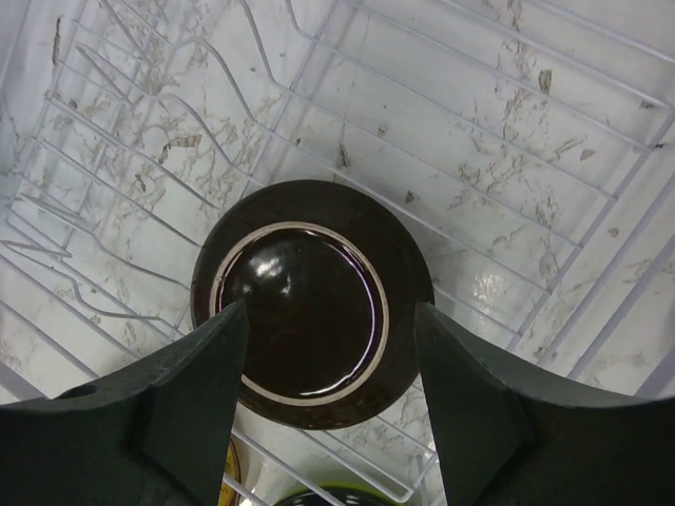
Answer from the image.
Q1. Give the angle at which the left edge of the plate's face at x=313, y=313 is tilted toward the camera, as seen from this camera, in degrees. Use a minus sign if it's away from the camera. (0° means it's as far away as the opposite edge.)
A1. -20

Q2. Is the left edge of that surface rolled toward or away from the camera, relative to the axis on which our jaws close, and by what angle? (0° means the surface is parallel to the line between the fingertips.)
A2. 16° away from the camera

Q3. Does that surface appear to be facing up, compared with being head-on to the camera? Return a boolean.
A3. false

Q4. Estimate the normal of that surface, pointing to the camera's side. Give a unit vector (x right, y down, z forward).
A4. x=-0.27, y=0.08, z=-0.96

